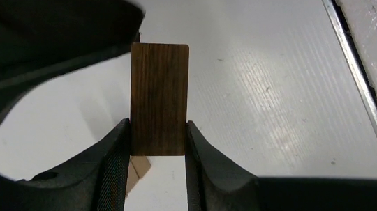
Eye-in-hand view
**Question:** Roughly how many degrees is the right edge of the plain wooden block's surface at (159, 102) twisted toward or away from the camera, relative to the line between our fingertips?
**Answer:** Away from the camera by 4 degrees.

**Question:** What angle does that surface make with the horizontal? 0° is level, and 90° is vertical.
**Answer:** 32 degrees.

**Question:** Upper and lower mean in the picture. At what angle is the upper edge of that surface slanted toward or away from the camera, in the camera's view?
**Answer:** Toward the camera by 5 degrees.

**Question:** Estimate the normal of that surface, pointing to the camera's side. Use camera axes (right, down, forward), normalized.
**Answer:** (0.13, 0.10, -0.99)

